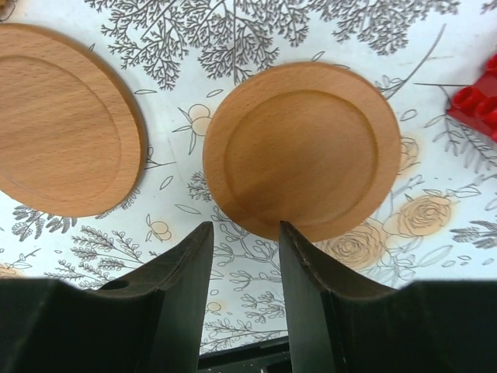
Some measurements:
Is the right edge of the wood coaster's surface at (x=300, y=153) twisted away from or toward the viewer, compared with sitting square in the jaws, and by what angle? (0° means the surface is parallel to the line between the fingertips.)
toward by 4°
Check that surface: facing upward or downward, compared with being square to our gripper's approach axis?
up
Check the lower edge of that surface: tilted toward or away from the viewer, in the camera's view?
away
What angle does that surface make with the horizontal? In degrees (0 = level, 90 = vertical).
2°
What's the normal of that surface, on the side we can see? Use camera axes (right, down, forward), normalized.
[-0.07, 0.47, -0.88]
